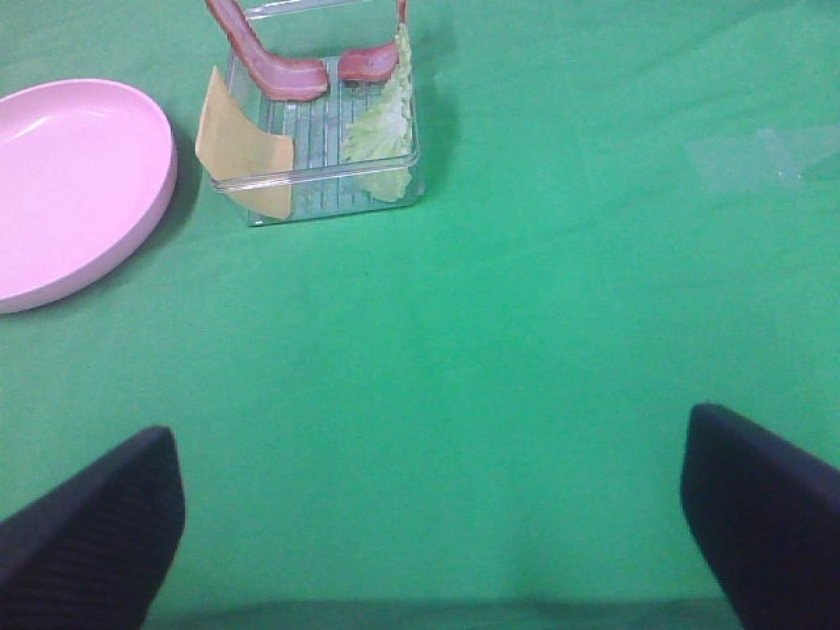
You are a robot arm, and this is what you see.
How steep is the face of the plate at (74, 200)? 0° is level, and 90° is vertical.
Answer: 0 degrees
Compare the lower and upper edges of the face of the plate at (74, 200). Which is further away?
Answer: the upper edge
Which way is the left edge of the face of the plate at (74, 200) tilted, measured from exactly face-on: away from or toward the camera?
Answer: away from the camera
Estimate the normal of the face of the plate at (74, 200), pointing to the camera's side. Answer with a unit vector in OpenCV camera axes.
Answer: x=-0.13, y=-0.52, z=-0.84
